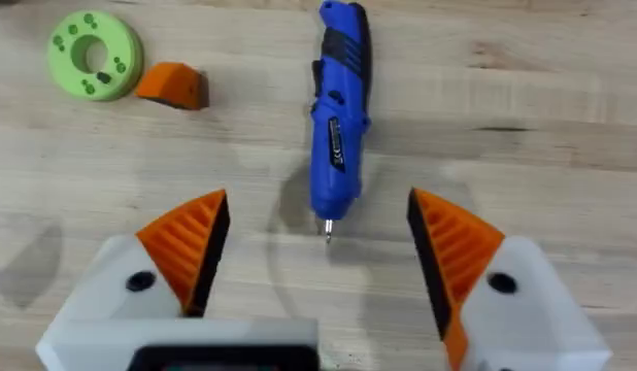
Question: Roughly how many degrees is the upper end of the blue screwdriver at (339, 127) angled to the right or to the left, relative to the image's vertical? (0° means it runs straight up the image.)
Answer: 5 deg to the right.

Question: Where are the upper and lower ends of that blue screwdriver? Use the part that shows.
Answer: (349, 1) and (329, 242)

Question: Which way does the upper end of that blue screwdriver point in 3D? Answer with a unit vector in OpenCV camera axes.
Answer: [0.08, -1.00, -0.03]

